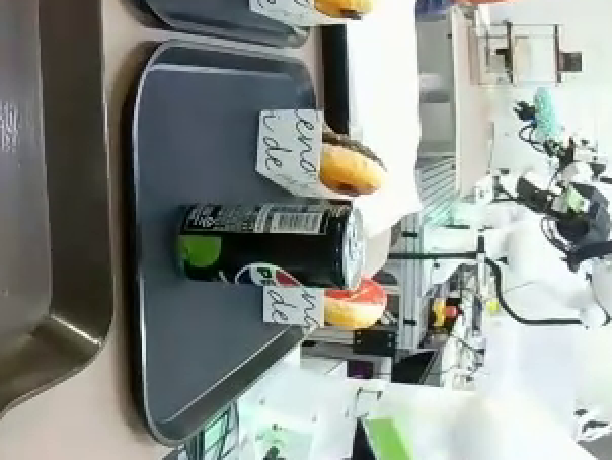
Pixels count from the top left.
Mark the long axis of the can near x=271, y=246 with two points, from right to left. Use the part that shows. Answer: x=363, y=248 and x=179, y=244
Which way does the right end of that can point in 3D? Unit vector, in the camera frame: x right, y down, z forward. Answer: [0.96, 0.01, -0.30]
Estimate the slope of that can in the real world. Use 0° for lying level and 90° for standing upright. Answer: 87°
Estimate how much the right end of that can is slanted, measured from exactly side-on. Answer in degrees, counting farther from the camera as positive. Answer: -20
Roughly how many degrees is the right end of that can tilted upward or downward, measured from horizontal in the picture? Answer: 1° downward
